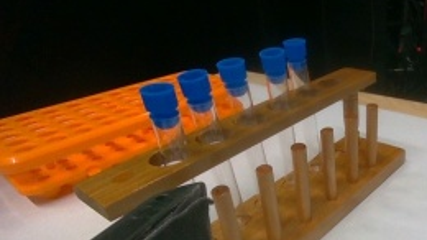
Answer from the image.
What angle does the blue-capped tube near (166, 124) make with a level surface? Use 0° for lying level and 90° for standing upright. 80°
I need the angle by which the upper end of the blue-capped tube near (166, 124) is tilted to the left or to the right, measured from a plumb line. To the right by 2°
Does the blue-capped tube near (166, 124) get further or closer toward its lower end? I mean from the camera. Further
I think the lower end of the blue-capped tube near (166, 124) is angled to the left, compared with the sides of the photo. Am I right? No
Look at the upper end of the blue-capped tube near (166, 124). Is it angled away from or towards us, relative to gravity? Towards us
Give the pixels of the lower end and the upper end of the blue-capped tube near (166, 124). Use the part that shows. (177, 163) and (155, 82)
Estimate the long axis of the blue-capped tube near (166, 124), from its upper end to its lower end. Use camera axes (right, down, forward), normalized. x=0.12, y=0.87, z=0.48
